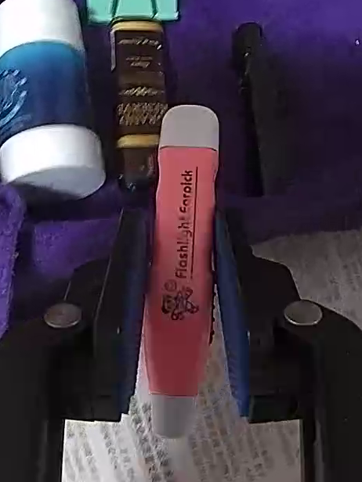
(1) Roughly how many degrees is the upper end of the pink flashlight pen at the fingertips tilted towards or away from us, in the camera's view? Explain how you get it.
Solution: Ends: upper (192, 105); lower (169, 437)
Axis, lower to upper (right, down, forward): (0.07, -0.99, 0.12)
Result: away by 3 degrees
